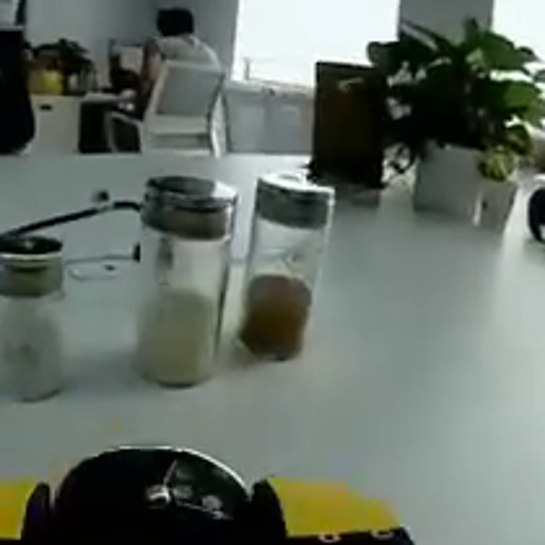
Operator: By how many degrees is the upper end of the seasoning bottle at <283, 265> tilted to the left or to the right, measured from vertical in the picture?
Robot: 10 degrees to the right
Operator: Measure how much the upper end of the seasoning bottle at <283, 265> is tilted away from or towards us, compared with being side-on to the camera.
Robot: 18 degrees towards us
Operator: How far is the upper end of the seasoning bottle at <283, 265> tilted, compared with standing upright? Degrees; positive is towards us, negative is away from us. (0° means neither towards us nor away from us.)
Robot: -1
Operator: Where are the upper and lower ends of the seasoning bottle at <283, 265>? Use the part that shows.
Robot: <299, 173> and <265, 358>
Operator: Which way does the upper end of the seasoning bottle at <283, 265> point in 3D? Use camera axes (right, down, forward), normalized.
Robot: (0.17, -0.93, -0.32)
